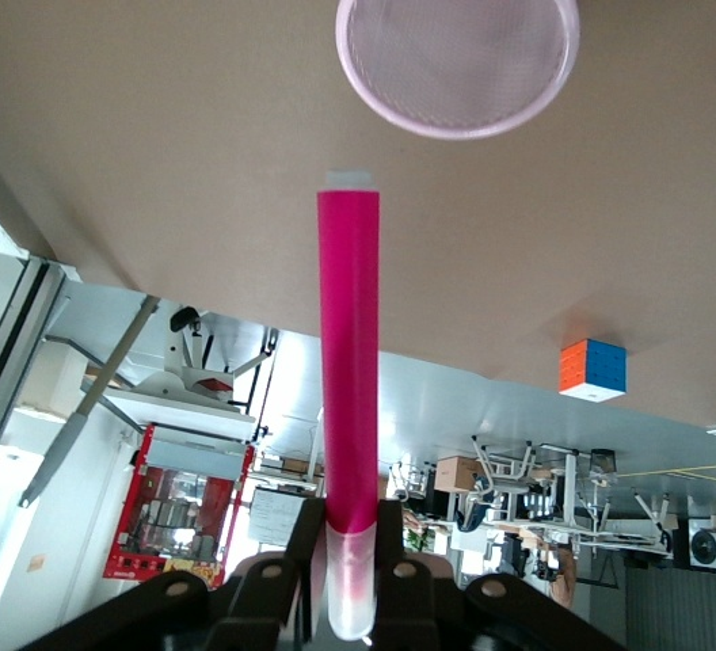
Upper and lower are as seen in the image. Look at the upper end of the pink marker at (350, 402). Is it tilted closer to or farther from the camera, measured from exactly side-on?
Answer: Closer.
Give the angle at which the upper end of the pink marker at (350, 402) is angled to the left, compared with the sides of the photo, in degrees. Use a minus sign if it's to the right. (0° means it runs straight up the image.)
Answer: 0
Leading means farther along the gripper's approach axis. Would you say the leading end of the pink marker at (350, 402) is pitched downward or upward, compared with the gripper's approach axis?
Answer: Down.
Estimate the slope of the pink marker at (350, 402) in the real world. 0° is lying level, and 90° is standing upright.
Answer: 46 deg.
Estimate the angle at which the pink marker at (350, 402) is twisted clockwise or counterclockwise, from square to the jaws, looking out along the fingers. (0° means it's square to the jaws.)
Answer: CW by 3 deg.
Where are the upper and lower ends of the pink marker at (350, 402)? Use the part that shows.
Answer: (350, 189) and (350, 639)
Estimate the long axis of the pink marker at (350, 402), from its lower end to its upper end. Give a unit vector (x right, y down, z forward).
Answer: x=0.01, y=-0.93, z=-0.38
